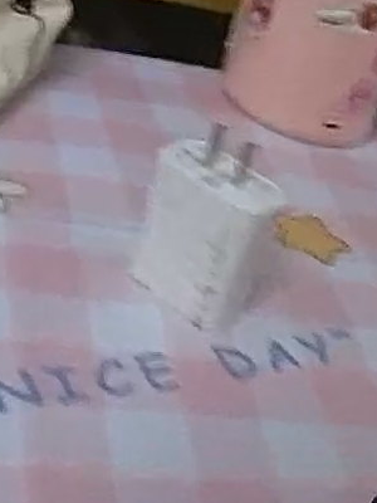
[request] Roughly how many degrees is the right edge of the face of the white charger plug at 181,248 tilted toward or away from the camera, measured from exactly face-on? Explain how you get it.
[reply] Normal (right, down, forward): [-0.59, 0.32, -0.74]
Result: 39° toward
